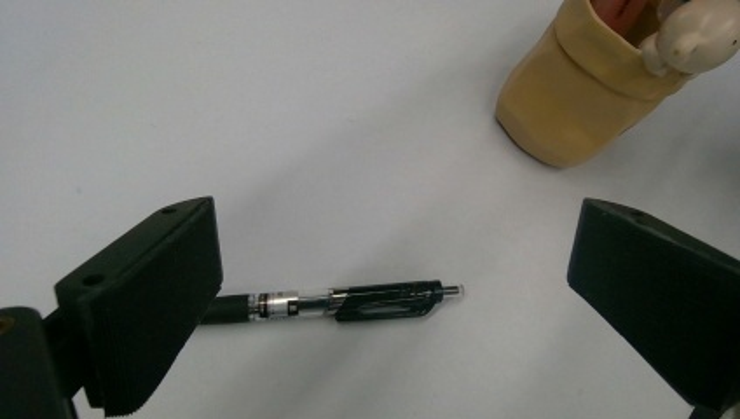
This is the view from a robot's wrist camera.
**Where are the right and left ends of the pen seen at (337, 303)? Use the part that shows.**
(464, 296) and (201, 311)

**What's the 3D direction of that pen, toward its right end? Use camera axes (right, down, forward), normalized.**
x=0.98, y=-0.01, z=0.19

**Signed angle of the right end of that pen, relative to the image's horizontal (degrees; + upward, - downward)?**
3

